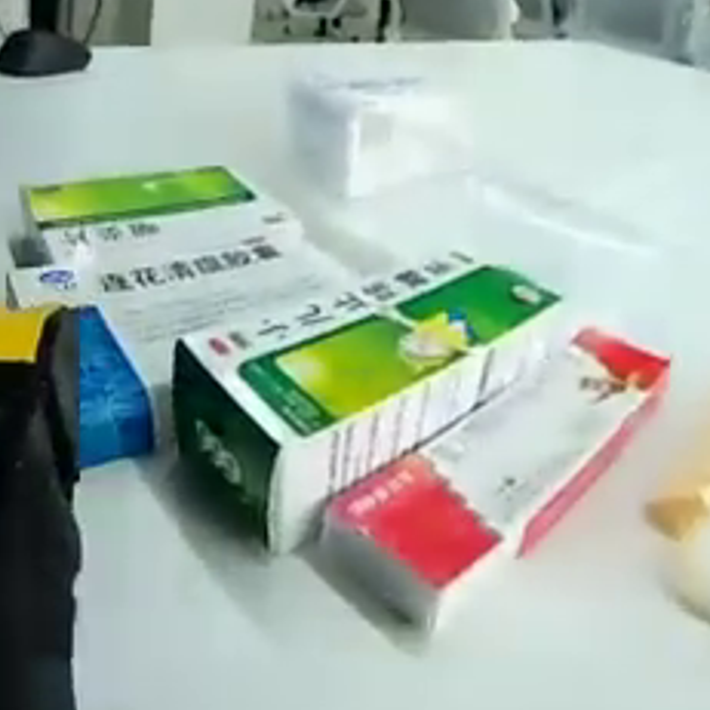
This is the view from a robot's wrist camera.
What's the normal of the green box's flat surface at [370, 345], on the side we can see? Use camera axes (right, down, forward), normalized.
(0.08, -0.79, -0.61)
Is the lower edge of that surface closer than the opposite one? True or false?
True.
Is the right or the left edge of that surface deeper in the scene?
Right.
